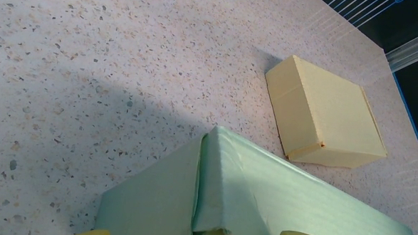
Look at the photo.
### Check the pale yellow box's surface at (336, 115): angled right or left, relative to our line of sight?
Right

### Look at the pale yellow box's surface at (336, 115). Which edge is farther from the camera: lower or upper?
The upper edge

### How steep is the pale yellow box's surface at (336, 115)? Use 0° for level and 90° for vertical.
1°

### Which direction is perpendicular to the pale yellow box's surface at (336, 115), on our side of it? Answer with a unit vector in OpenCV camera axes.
x=0.60, y=-0.41, z=-0.69

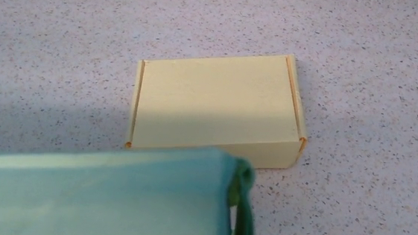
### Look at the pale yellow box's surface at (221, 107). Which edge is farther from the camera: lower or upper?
The upper edge

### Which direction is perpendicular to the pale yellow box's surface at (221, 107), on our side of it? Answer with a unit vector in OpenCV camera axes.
x=-0.09, y=-0.60, z=-0.80

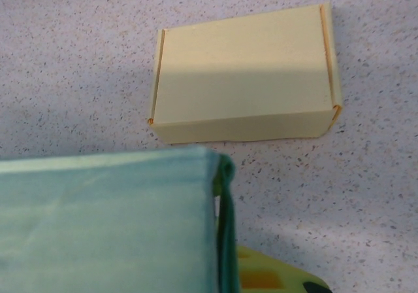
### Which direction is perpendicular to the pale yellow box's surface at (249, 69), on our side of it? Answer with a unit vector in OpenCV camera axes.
x=-0.25, y=-0.35, z=-0.90

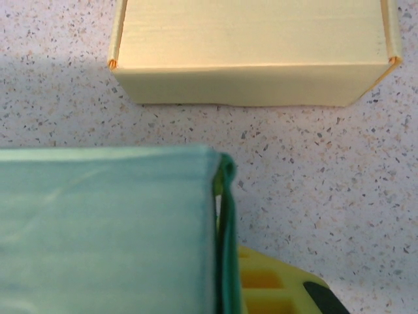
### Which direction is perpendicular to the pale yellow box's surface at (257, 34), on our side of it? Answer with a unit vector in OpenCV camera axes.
x=-0.11, y=-0.23, z=-0.97

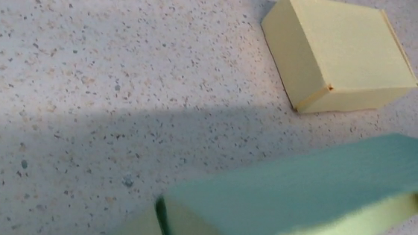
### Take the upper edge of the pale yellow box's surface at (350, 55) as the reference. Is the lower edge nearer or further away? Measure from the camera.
Nearer

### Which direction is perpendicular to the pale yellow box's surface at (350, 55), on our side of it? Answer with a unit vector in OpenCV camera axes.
x=0.46, y=-0.45, z=-0.76

